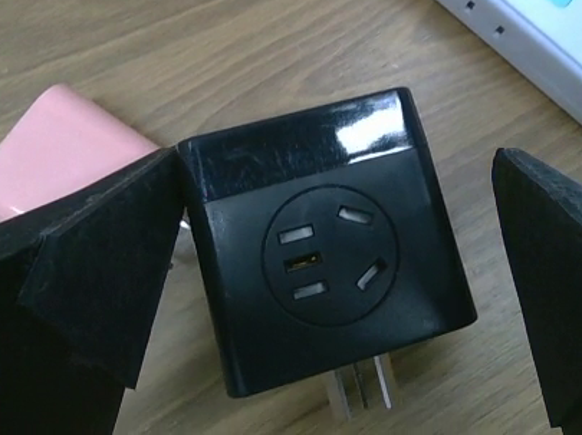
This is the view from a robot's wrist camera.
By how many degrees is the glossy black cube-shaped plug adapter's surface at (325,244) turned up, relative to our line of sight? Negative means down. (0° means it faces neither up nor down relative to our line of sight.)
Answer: -3
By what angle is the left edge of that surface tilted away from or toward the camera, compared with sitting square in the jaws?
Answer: 6° toward the camera
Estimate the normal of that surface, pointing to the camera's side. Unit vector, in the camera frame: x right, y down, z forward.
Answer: [-0.02, 0.01, -1.00]
